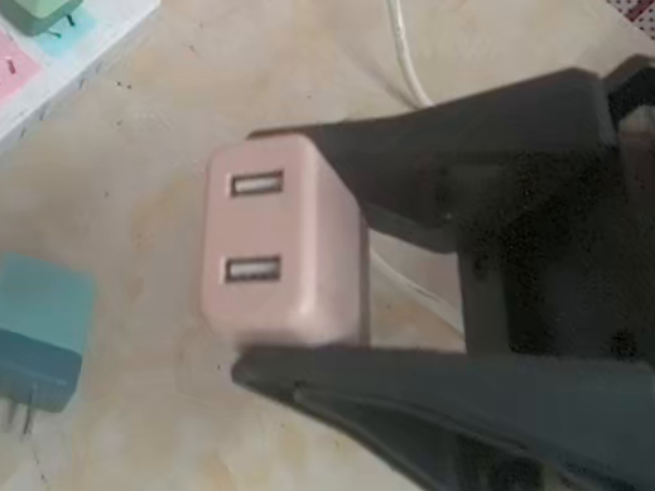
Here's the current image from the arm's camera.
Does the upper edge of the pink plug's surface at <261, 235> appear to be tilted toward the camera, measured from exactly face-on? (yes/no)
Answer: No
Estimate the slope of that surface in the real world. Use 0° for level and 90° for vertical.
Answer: 47°
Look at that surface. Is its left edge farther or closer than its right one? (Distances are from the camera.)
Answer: Farther
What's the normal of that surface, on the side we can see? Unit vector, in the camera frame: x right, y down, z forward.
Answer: [-0.31, -0.34, -0.89]
